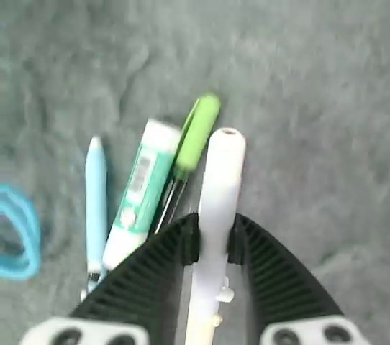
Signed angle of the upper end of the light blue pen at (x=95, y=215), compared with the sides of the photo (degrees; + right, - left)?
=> 0
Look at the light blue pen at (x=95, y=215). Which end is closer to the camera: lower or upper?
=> upper
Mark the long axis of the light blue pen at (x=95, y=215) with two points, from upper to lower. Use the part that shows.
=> (x=95, y=136) and (x=96, y=298)
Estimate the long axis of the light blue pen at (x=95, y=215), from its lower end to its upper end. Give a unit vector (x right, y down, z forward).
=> [0.03, -0.99, -0.13]
